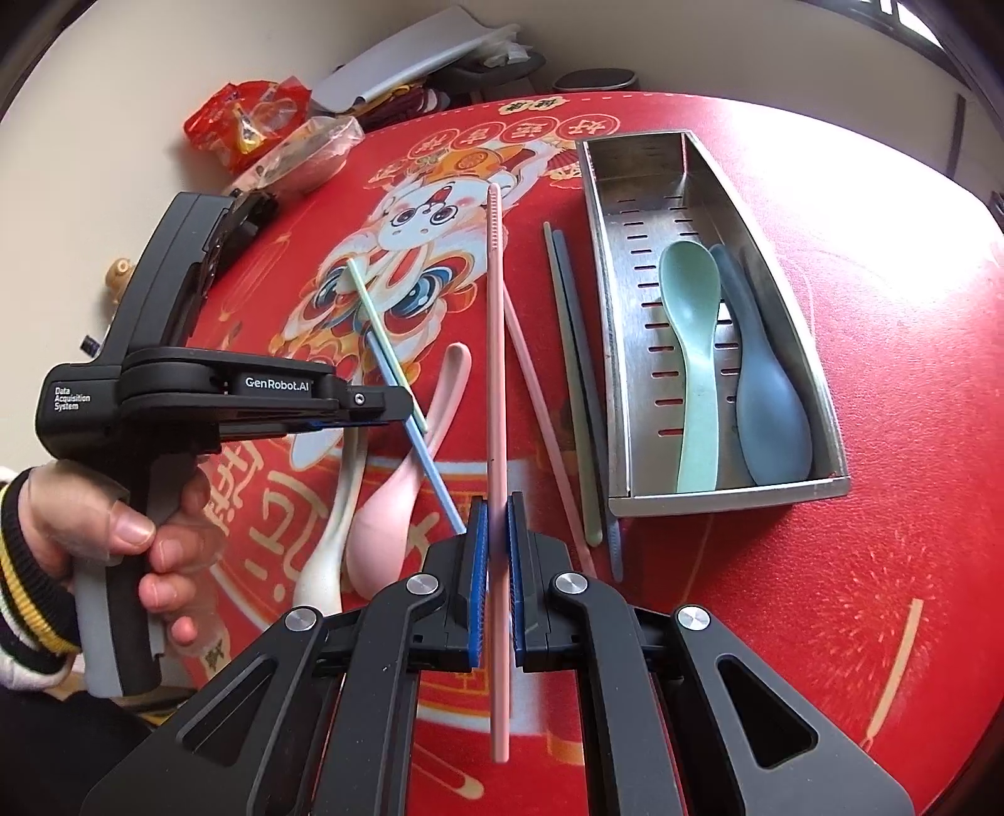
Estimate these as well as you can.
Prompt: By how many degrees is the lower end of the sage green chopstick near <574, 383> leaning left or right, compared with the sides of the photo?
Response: 9 degrees right

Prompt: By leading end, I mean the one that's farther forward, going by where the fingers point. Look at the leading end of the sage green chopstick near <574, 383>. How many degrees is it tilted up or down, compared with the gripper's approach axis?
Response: 47 degrees up

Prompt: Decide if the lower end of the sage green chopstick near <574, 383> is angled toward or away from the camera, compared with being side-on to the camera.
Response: Toward

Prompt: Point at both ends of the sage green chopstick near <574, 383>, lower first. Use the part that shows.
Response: <594, 546> and <545, 221>

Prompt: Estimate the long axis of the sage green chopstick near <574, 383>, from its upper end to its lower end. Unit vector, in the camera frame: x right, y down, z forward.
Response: x=0.03, y=0.87, z=-0.49

